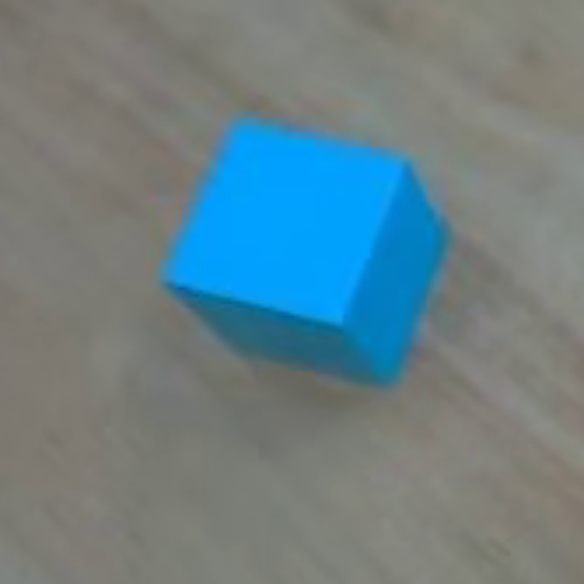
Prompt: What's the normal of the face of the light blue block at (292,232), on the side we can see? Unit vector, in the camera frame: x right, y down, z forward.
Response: (-0.30, -0.37, -0.88)

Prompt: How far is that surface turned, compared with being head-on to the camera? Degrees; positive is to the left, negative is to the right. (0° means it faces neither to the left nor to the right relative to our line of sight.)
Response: 19

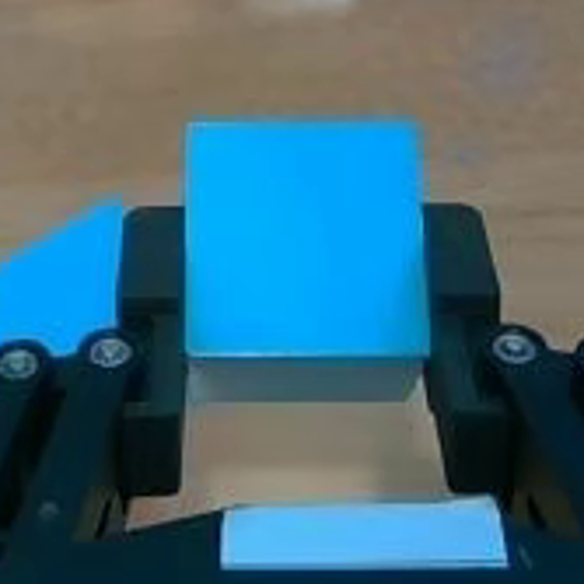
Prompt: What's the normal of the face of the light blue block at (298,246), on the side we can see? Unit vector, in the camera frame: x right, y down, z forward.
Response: (0.02, -0.38, -0.92)

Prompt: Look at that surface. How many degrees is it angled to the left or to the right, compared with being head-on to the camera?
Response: 1° right

